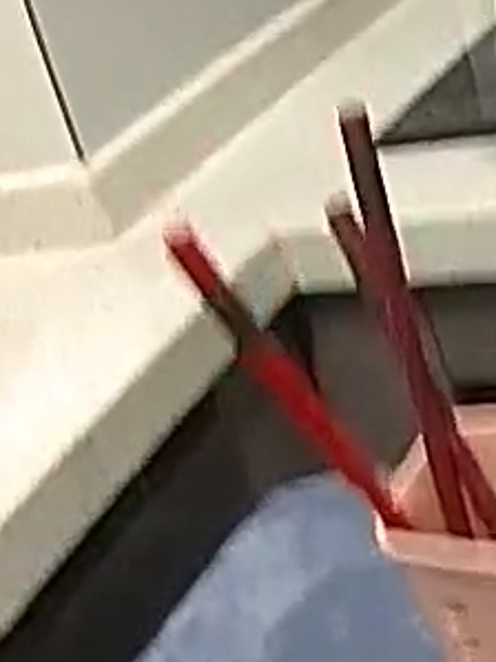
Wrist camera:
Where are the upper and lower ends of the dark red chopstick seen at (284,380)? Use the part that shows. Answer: (166,229) and (406,529)
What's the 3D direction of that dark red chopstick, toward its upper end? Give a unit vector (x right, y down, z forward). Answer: [-0.60, -0.75, -0.29]
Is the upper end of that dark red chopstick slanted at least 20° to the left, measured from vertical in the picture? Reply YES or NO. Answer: YES
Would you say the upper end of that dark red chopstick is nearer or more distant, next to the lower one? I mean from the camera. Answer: Nearer
